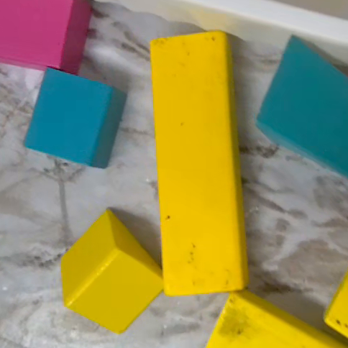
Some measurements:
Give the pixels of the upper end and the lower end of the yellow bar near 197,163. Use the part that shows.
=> 188,32 and 206,294
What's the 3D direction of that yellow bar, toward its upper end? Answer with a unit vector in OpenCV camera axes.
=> (-0.07, -0.99, 0.08)
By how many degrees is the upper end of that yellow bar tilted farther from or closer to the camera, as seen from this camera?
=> 6° farther
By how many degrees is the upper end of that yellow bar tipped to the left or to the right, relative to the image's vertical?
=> 4° left
